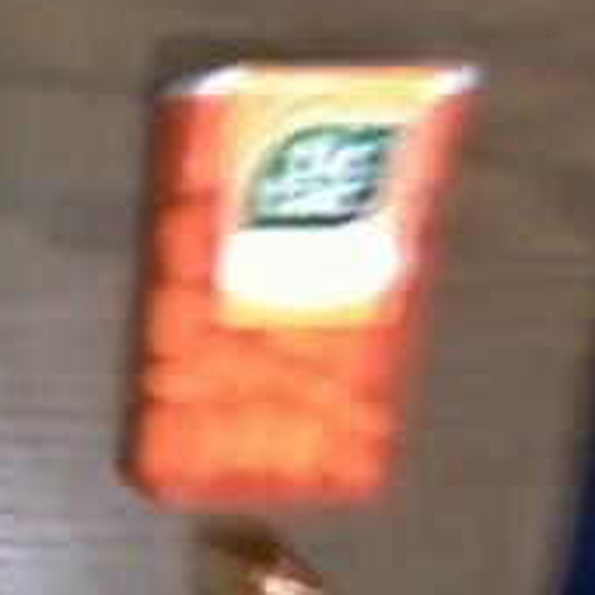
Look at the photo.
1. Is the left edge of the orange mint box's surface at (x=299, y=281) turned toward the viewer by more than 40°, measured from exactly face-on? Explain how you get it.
Normal (right, down, forward): (0.46, 0.14, -0.88)
Result: No
